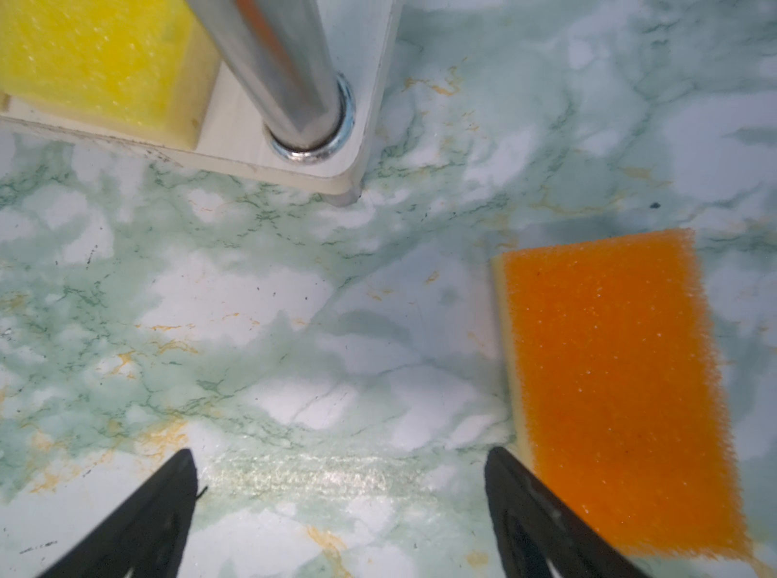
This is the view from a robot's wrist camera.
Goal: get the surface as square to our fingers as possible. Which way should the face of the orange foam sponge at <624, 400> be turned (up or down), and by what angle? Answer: Turn it 31° down.
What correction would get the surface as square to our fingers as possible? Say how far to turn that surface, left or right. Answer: Turn it 13° right.
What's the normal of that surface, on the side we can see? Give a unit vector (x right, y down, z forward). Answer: [-0.04, -0.05, -1.00]
